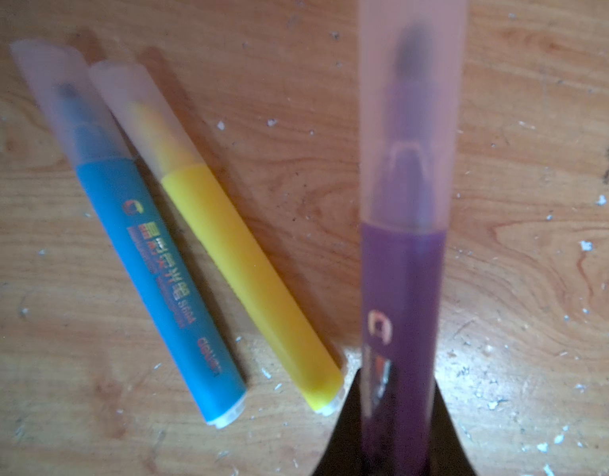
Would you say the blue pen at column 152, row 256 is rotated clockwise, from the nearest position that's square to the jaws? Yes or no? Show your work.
Ends: upper column 45, row 40; lower column 233, row 420
Axis, lower to upper (right, down, forward): x=-0.39, y=-0.92, z=-0.06
Fingers: x=0.25, y=-0.47, z=0.84
Result: No
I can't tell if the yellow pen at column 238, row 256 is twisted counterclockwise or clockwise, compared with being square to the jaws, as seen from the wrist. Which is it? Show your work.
Ends: upper column 109, row 60; lower column 337, row 407
Axis, lower to upper (right, down, forward): x=-0.53, y=-0.85, z=-0.01
Fingers: x=0.25, y=-0.47, z=0.84
Result: Counterclockwise
